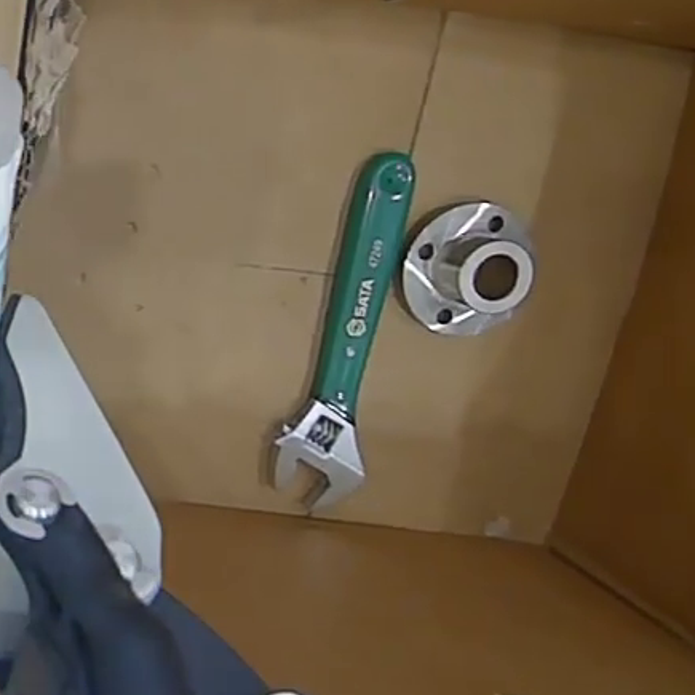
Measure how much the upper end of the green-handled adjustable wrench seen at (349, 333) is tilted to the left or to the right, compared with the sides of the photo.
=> 13° right
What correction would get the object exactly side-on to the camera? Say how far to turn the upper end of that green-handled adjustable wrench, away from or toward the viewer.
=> turn it 7° away from the viewer
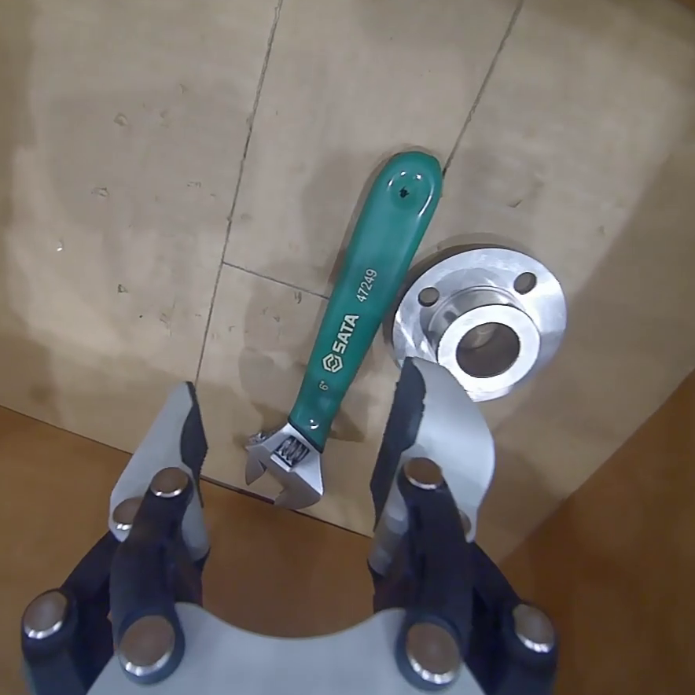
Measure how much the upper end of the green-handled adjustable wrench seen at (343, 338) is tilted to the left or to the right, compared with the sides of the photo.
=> 24° right
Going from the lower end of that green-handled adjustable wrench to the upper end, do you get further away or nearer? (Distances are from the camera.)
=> nearer
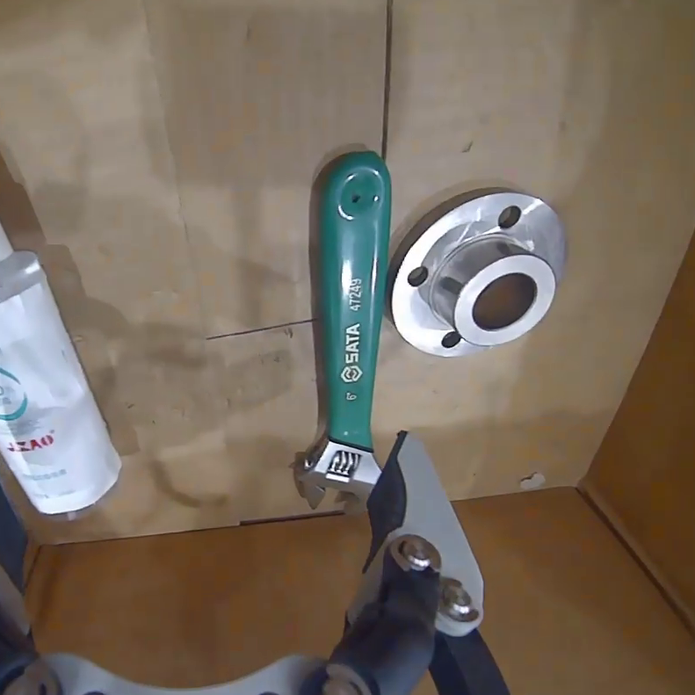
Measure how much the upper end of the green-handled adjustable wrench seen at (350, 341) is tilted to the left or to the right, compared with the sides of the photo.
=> 3° right
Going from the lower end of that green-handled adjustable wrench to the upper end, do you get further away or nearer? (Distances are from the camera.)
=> nearer
